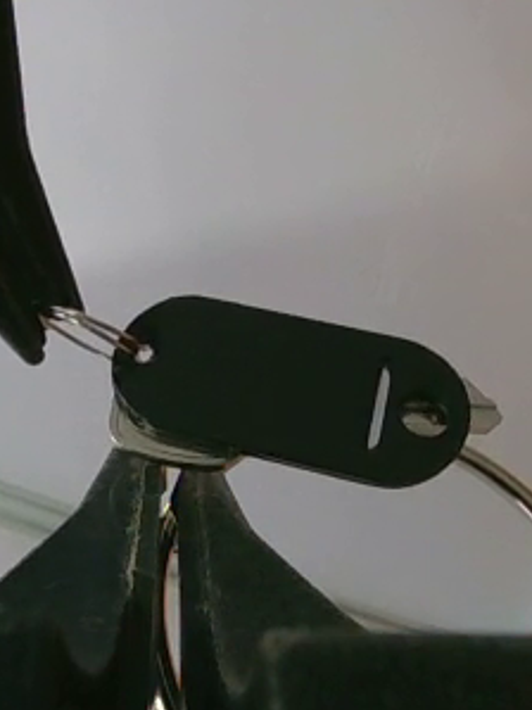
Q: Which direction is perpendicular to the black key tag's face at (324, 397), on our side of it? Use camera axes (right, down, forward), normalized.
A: (0.02, -0.32, -0.95)
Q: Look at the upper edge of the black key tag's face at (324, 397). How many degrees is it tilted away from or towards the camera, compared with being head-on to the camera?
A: 16° away from the camera
